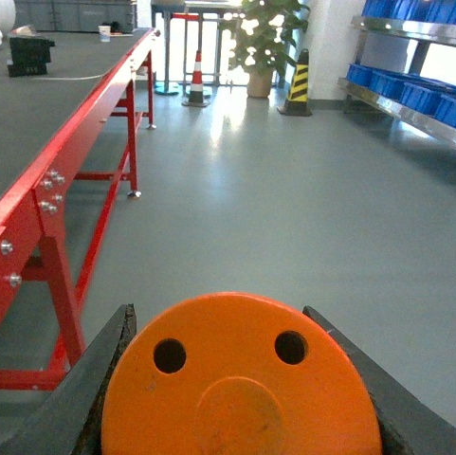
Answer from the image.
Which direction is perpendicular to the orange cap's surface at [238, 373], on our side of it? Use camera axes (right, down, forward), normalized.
x=0.09, y=-0.29, z=-0.95

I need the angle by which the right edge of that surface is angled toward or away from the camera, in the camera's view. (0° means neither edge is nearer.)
away from the camera by 7 degrees

